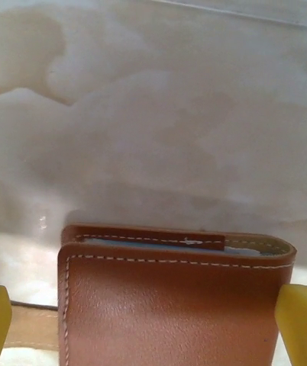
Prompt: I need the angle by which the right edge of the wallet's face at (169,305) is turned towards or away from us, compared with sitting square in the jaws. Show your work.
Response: Normal (right, down, forward): [-0.02, 0.30, -0.95]
Line between the fingertips: [1.00, 0.00, 0.04]
Result: towards by 3 degrees

